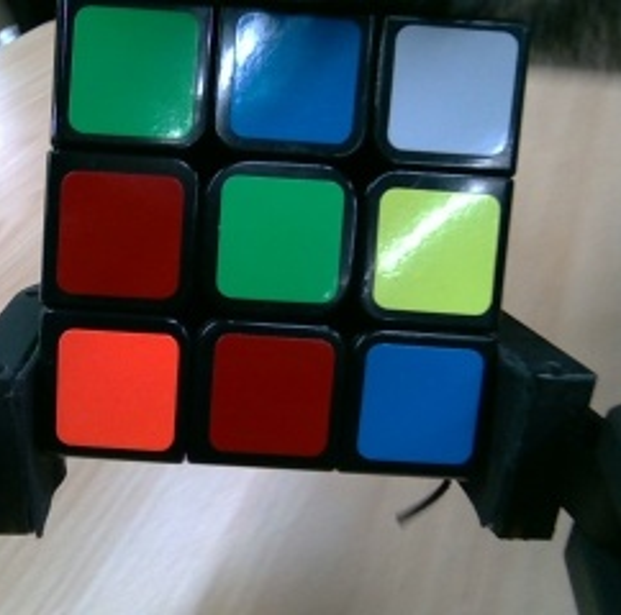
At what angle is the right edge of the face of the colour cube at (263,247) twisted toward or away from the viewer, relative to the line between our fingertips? 2 degrees toward the viewer
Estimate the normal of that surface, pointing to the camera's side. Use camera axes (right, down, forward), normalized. (0.18, 0.12, -0.98)
